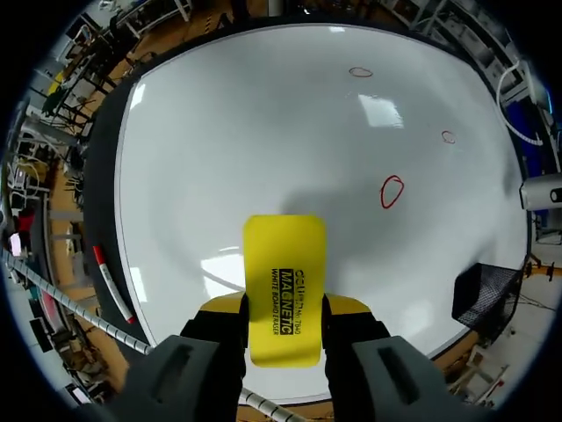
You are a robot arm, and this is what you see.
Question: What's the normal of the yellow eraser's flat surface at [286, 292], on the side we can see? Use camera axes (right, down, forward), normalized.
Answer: (-0.04, -0.15, -0.99)

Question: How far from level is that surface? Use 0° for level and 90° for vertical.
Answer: 5°

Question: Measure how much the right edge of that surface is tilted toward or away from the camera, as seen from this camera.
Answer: 0°

